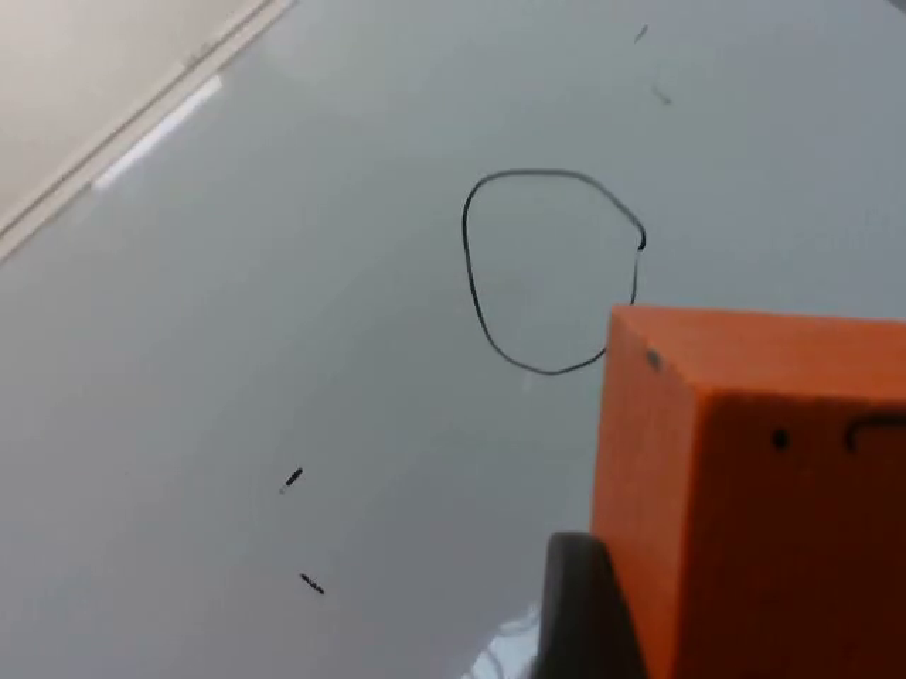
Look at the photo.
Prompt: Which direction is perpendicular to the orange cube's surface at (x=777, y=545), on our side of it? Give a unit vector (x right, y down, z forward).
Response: (-0.12, 0.14, -0.98)

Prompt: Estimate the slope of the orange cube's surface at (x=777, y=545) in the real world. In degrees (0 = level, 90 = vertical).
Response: 27°

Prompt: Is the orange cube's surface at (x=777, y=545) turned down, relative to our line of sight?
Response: Yes

